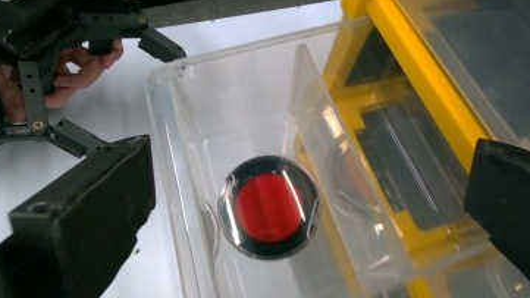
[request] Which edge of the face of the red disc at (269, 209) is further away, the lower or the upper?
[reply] Upper
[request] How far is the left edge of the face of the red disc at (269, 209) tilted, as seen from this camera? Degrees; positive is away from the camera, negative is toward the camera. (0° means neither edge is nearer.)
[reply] -1
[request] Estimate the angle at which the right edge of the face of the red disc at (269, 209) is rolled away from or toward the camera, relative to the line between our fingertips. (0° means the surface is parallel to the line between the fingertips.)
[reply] 2° away
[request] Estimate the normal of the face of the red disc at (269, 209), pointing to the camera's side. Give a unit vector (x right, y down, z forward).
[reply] (0.00, -0.37, -0.93)
